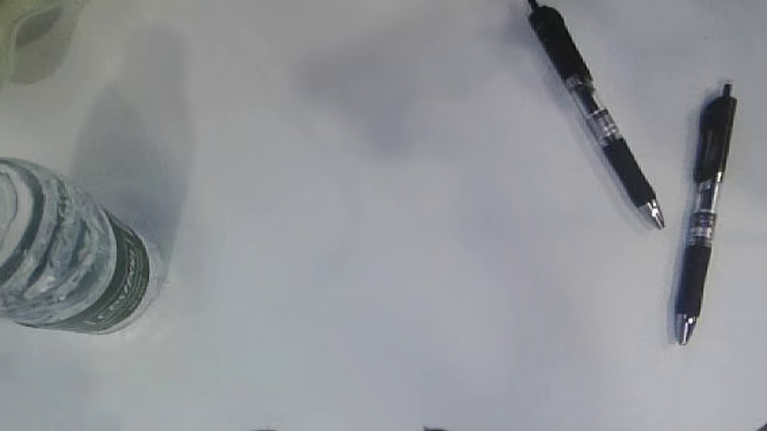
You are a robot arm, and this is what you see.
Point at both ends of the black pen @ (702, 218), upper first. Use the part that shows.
(723, 84) and (683, 344)
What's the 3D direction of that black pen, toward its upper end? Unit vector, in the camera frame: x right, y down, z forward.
(0.19, -0.95, 0.24)
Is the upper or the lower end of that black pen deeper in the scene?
The upper end
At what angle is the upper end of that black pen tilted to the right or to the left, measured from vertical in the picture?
To the right by 9°
